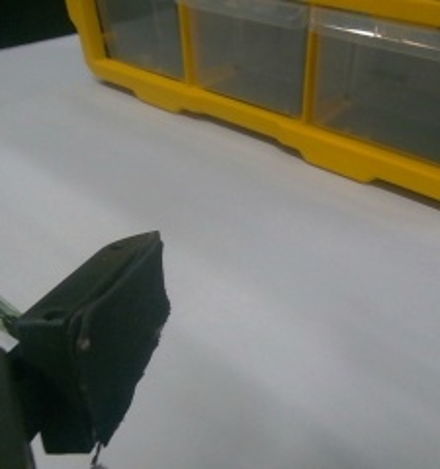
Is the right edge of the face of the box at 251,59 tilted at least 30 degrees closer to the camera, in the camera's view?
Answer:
Yes.
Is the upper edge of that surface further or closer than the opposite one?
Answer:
Closer.
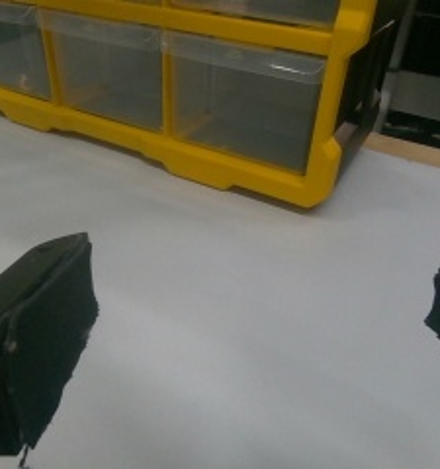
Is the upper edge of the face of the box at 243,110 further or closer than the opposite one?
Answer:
Closer.
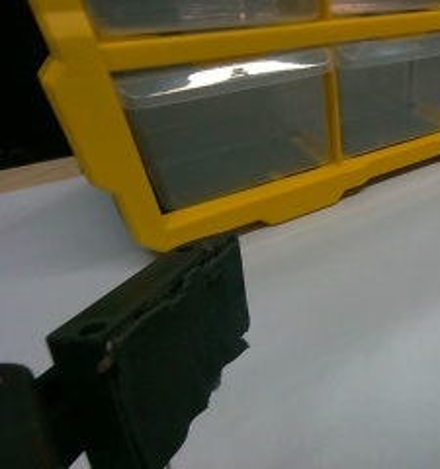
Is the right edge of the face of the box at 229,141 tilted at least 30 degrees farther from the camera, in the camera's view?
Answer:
No.
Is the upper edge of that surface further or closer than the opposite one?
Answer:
Closer.
